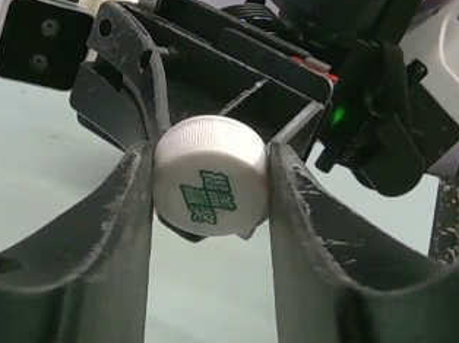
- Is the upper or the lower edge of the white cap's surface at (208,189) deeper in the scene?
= the lower edge
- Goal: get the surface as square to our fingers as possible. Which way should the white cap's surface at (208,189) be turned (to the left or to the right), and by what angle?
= turn it 10° to the right
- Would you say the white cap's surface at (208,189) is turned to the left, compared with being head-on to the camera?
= yes
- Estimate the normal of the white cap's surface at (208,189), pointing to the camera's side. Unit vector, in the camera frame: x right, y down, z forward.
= (-0.15, 0.60, -0.78)
